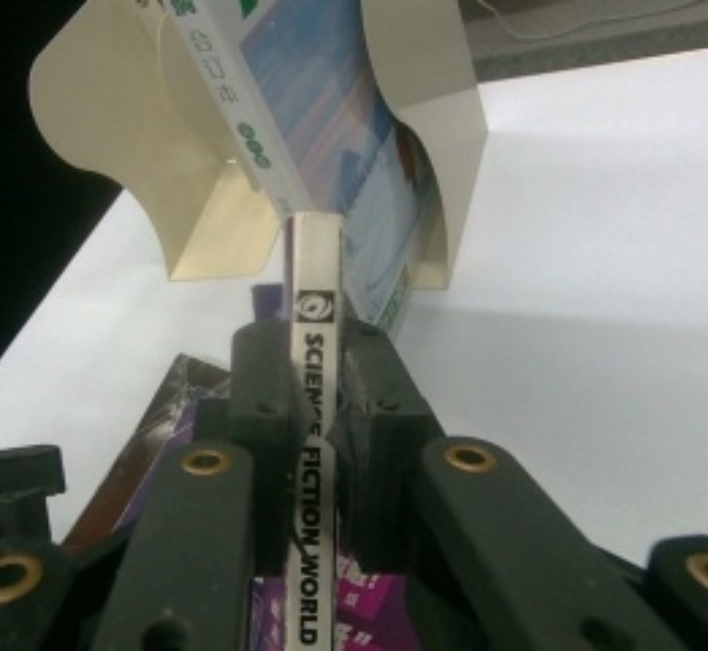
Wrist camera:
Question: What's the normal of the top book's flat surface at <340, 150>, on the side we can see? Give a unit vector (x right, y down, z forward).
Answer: x=0.88, y=0.17, z=-0.44

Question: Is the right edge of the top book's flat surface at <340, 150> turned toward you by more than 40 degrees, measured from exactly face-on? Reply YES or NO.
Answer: NO

